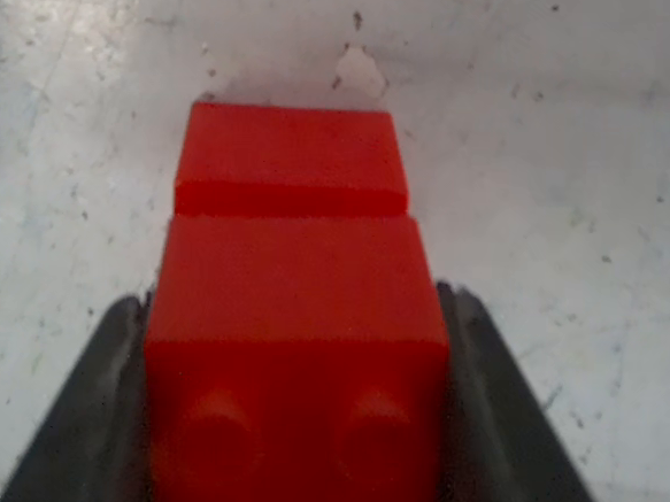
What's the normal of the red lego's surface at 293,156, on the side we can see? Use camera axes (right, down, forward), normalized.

(0.07, -0.80, -0.60)

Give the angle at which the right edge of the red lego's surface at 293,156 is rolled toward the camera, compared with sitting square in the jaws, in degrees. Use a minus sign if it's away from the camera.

-3

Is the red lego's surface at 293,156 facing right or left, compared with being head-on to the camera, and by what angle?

right by 5 degrees

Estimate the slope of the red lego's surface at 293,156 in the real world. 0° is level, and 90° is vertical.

89 degrees

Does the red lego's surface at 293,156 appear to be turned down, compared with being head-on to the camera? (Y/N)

N

